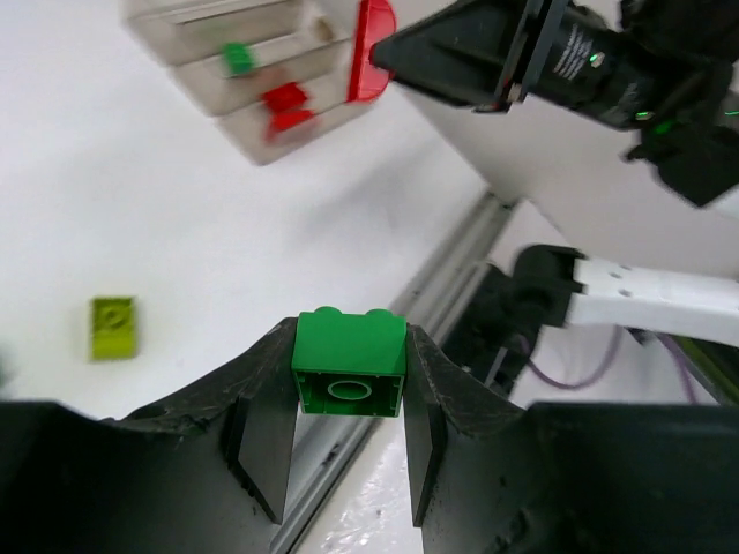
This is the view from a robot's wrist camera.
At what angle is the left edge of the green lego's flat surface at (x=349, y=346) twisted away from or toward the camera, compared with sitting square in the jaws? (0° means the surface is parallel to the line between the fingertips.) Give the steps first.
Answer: Normal (right, down, forward): (0.00, -0.54, -0.84)
Line between the fingertips: (1.00, 0.01, -0.01)
Result: 0°.
